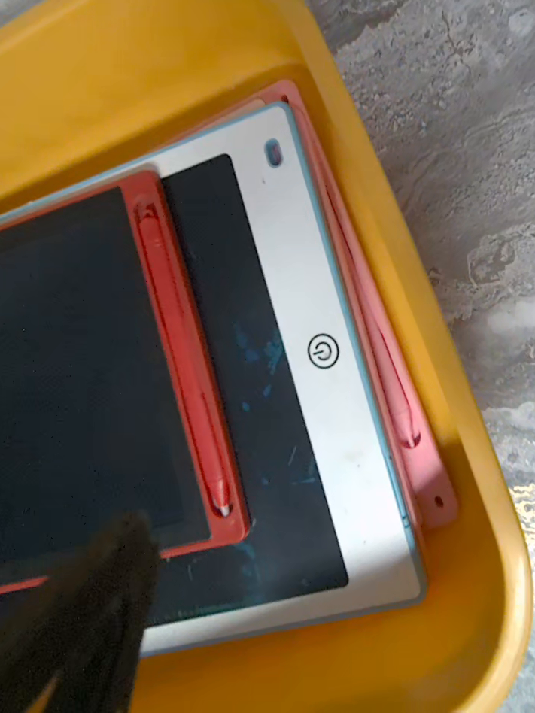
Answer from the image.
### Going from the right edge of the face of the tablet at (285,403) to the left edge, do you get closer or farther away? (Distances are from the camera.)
farther away

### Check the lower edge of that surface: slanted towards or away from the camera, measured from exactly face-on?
away from the camera

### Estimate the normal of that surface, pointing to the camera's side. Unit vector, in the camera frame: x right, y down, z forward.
(-0.45, 0.18, -0.88)

